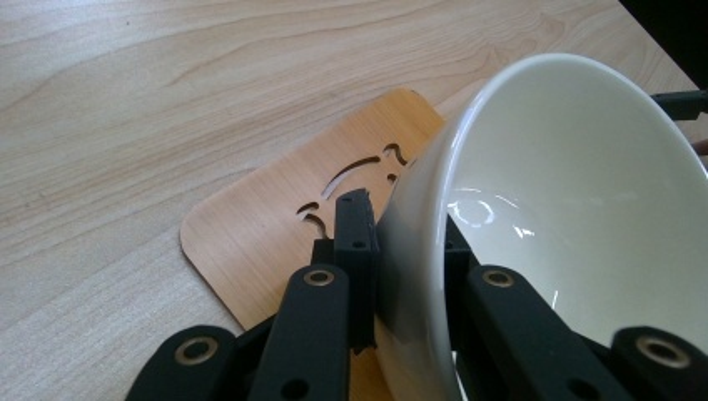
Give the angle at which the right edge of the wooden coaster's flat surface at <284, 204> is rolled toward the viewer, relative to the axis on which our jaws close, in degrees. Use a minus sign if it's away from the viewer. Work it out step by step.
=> Normal (right, down, forward): (0.38, -0.41, -0.83)
Line between the fingertips: (1.00, 0.00, 0.00)
Result: -23
